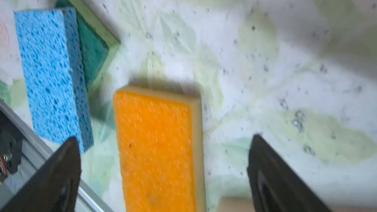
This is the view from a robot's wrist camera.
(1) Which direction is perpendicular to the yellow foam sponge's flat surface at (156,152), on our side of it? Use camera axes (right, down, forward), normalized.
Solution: [-0.42, 0.44, -0.80]
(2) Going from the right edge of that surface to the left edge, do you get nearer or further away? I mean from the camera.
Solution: further away
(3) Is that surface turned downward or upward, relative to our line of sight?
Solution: downward
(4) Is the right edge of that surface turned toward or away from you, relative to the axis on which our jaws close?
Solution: toward me
